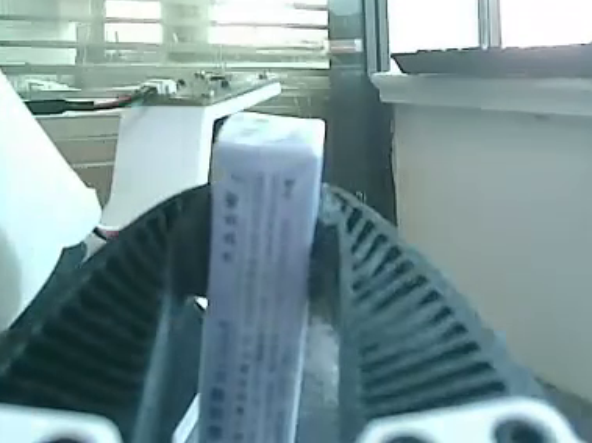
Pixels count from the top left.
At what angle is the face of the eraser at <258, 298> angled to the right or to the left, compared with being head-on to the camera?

Left by 3 deg.

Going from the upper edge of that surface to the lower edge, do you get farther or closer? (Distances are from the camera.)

Farther.

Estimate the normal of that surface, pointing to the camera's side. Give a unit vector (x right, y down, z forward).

x=0.00, y=0.42, z=-0.91

